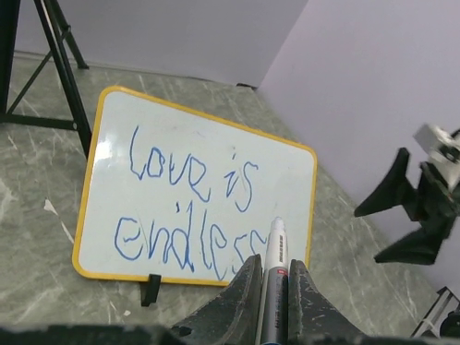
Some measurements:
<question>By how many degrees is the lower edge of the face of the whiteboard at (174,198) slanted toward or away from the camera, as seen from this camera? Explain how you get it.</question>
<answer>Normal (right, down, forward): x=0.43, y=-0.15, z=-0.89
Result: Toward the camera by 5 degrees.</answer>
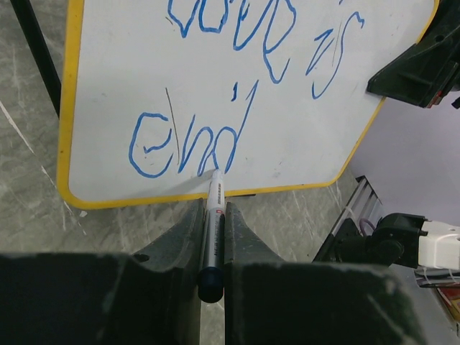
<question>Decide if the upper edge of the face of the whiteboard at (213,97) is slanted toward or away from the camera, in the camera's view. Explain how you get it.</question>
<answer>Normal (right, down, forward): x=0.54, y=0.53, z=-0.65
Result: Toward the camera.</answer>
